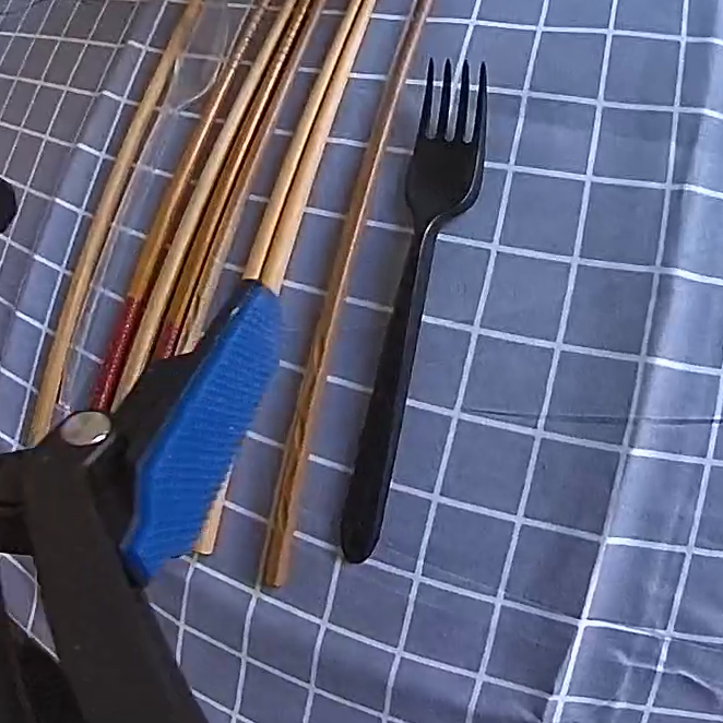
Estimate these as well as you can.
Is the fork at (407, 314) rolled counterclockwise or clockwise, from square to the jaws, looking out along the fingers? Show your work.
Ends: upper (468, 61); lower (352, 564)
Axis, lower to upper (right, down, forward): x=0.24, y=-0.97, z=0.00
Fingers: x=0.18, y=-0.58, z=0.79
Result: Clockwise.
